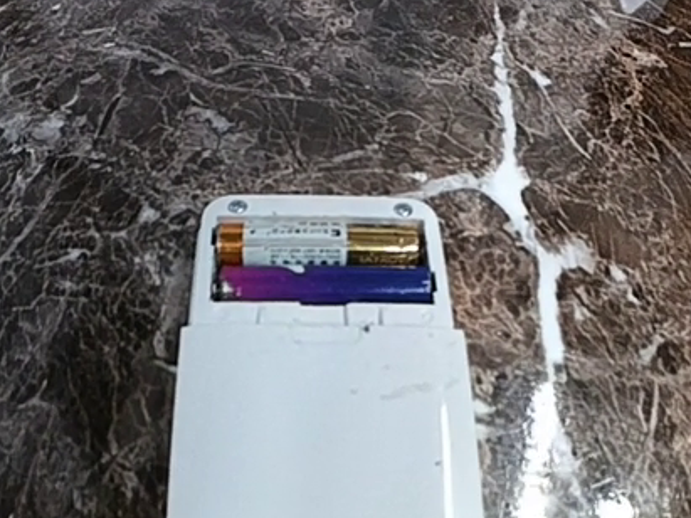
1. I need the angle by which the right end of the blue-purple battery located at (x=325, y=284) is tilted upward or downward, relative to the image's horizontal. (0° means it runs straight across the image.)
0 degrees.
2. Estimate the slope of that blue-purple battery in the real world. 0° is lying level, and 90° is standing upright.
0 degrees.
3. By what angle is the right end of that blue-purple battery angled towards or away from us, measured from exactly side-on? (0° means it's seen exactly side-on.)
4 degrees away.
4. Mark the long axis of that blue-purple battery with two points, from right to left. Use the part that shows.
(x=432, y=285) and (x=217, y=285)
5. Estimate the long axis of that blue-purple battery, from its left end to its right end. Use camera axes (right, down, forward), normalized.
[1.00, 0.01, 0.09]
